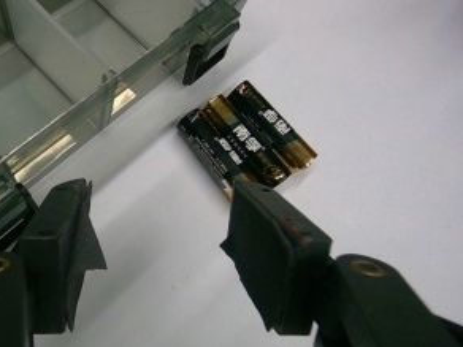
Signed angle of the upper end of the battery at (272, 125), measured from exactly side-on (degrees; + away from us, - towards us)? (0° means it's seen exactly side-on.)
-1
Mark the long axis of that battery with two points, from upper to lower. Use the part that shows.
(236, 87) and (308, 166)
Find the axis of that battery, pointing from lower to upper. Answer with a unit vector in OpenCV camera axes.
x=-0.65, y=-0.76, z=-0.05
